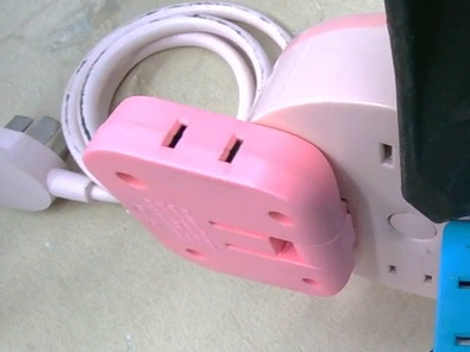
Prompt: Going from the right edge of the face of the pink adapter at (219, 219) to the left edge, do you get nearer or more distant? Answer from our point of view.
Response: More distant

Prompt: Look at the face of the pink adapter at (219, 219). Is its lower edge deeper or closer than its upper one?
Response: Deeper

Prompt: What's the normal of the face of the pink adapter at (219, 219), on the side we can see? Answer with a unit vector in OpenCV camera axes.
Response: (-0.46, 0.72, -0.52)

